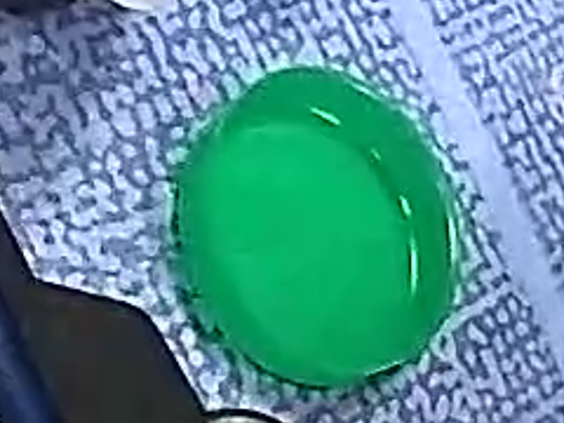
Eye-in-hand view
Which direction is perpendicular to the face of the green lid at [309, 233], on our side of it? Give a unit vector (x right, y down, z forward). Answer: x=0.57, y=-0.34, z=-0.75
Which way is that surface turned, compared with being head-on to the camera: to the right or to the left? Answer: To the right
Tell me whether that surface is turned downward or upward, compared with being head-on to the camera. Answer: Upward
